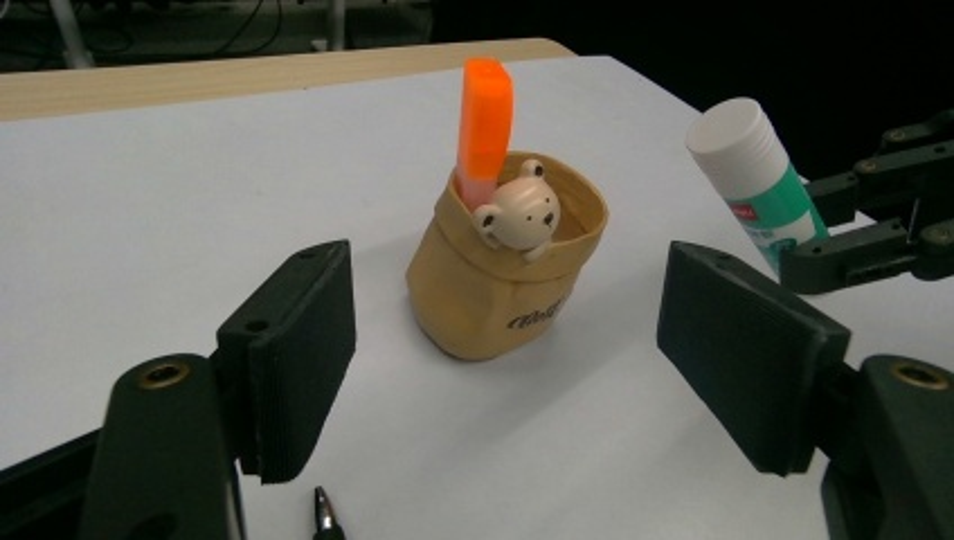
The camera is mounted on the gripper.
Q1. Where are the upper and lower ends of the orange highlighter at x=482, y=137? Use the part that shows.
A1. x=492, y=59 and x=472, y=210

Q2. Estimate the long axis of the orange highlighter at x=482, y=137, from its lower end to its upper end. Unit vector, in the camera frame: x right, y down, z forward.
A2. [0.11, -0.74, -0.66]

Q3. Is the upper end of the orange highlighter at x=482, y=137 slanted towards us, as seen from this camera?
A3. Yep

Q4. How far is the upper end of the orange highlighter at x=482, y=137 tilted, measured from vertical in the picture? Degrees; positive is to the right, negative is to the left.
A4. 8

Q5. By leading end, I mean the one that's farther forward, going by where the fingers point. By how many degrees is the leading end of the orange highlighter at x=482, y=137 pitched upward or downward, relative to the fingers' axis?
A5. 66 degrees down

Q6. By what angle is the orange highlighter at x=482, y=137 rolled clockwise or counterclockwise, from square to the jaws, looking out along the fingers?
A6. 7 degrees CW

